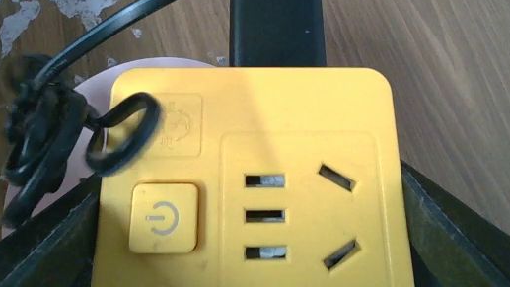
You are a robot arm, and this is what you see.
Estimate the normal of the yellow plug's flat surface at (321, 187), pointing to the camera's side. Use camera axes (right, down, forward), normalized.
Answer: [0.04, -0.06, -1.00]
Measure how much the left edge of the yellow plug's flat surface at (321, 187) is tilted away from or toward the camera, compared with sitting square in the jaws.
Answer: 2° toward.
